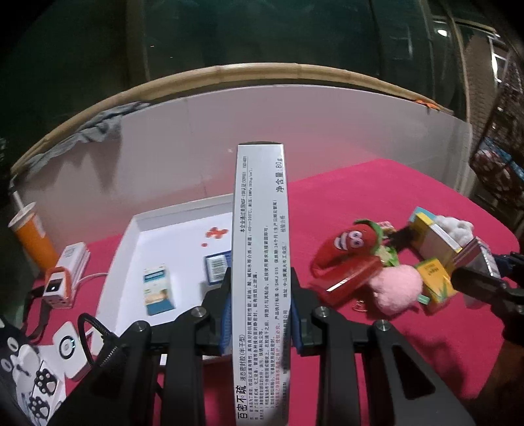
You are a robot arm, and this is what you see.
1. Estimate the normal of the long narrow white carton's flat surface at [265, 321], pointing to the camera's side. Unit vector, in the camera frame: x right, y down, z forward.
x=0.01, y=-0.40, z=-0.92
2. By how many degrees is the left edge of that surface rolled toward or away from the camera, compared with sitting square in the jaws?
away by 1°
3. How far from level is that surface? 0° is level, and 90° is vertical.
33°
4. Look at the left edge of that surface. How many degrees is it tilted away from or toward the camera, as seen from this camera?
toward by 1°
